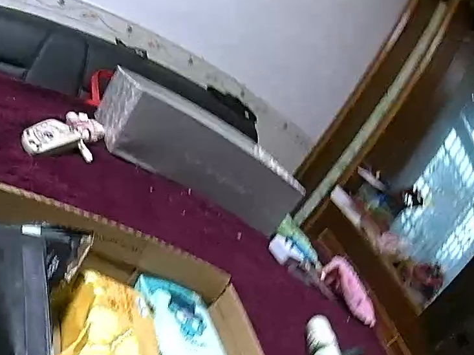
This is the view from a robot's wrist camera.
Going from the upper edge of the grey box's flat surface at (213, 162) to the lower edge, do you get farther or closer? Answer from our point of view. Farther.
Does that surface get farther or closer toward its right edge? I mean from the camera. Farther.
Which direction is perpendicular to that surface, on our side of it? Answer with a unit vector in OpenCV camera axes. x=0.35, y=0.43, z=-0.83
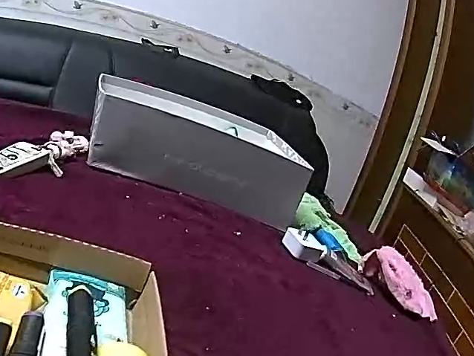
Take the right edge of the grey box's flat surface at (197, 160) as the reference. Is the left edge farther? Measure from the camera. No.
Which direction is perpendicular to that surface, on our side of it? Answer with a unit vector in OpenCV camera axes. x=0.23, y=0.36, z=-0.90
